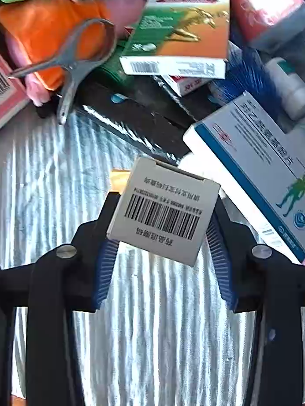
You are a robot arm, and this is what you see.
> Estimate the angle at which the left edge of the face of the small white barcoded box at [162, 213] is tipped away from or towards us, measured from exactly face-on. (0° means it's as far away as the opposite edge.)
away from us by 1 degree
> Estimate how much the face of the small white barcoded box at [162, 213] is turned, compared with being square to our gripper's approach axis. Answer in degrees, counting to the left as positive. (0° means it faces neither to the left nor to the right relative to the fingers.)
1
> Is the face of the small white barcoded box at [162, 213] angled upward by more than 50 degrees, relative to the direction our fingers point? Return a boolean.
false
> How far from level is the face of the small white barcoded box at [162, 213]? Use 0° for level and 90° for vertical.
10 degrees
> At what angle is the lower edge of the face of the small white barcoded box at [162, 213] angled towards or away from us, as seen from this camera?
towards us by 2 degrees
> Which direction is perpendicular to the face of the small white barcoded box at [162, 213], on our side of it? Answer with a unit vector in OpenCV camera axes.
x=-0.05, y=-0.08, z=-1.00
